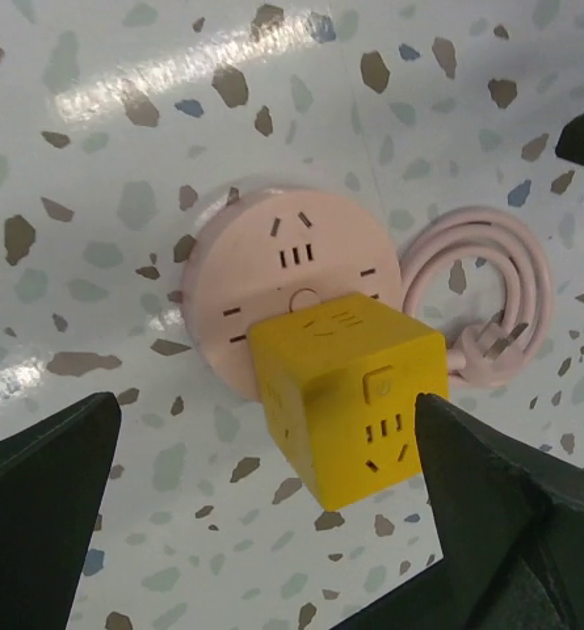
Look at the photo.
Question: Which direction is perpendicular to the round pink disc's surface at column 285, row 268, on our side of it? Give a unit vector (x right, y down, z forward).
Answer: (0.35, 0.25, -0.90)

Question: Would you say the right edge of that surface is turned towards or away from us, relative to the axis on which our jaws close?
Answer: Away from us

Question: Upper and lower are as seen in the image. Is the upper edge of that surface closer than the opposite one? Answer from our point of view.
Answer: Yes

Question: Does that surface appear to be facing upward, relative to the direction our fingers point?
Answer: Yes

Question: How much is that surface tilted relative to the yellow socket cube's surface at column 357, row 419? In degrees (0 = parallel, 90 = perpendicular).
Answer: 2°

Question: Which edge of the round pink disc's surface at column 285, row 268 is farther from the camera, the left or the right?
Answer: The right edge

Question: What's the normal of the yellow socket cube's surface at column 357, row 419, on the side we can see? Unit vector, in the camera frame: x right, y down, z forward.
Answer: (0.35, 0.27, -0.89)

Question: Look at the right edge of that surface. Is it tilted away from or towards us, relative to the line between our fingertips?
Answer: Away from us

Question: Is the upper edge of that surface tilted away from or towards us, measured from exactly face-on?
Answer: Towards us

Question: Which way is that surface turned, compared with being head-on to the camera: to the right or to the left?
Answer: To the right

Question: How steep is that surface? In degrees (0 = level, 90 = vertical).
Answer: 1°

